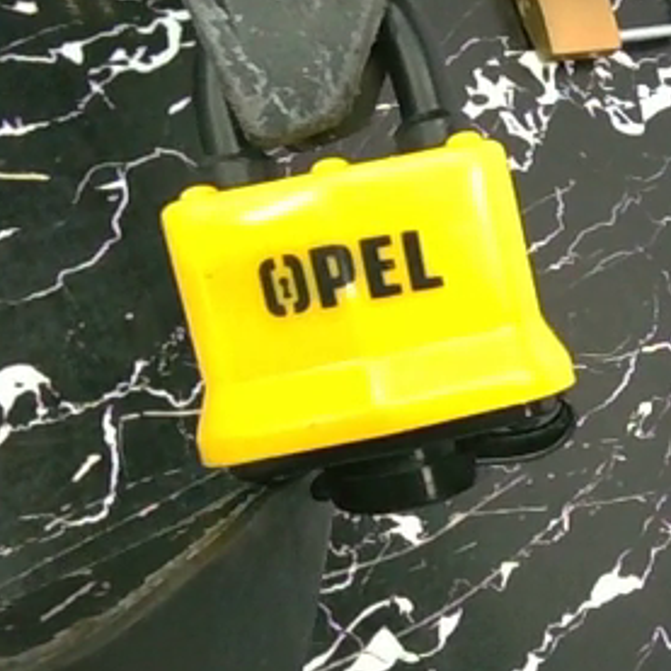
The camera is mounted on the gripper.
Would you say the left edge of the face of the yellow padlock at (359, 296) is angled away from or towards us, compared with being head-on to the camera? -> away
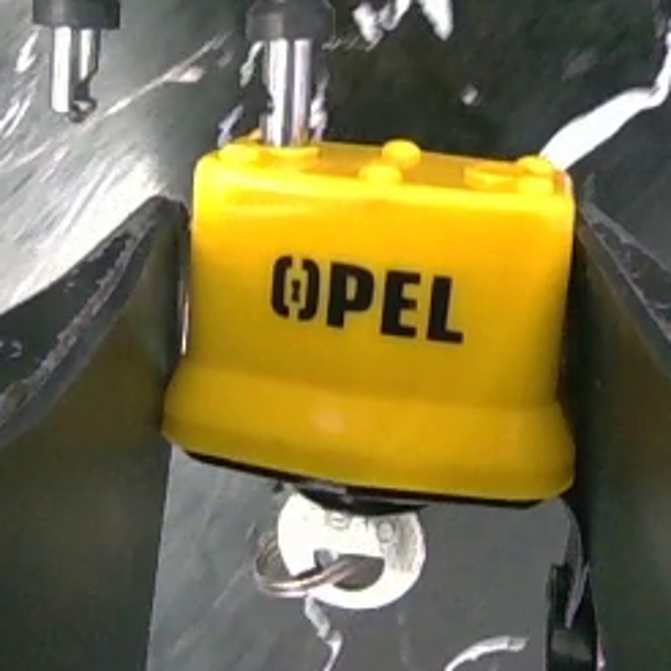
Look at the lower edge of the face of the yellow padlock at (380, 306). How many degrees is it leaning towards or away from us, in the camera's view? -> 14° away
